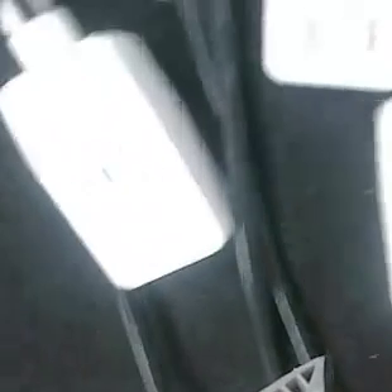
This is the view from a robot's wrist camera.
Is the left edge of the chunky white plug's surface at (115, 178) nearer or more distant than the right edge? more distant
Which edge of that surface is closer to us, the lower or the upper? upper
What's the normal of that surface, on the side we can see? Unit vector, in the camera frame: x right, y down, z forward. [-0.30, 0.25, -0.92]
